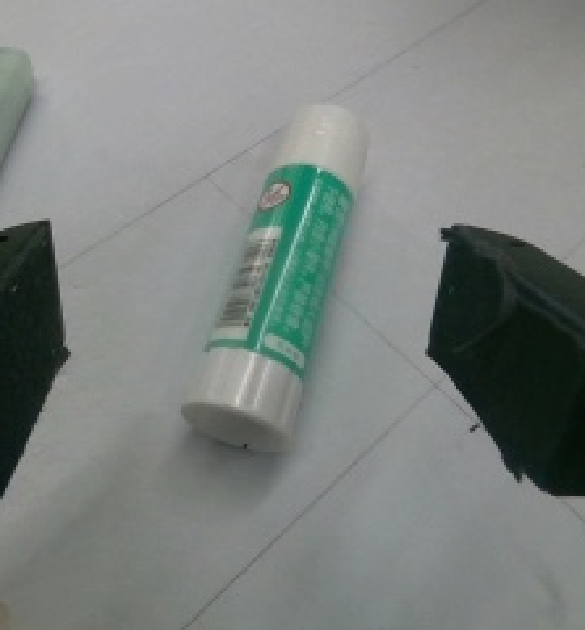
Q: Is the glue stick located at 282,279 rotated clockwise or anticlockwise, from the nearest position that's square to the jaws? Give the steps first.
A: Ends: upper 340,107; lower 227,442
Axis, lower to upper (right, down, forward): x=0.26, y=-0.83, z=0.49
Fingers: x=-0.14, y=-0.30, z=0.94
Result: Clockwise
